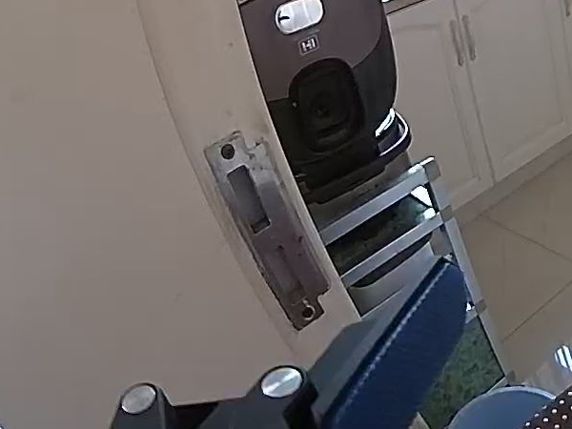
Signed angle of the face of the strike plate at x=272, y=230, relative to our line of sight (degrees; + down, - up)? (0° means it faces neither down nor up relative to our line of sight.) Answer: 15
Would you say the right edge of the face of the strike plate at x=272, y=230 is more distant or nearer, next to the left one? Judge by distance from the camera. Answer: More distant.
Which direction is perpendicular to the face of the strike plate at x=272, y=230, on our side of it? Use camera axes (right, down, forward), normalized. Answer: [0.52, 0.20, -0.83]
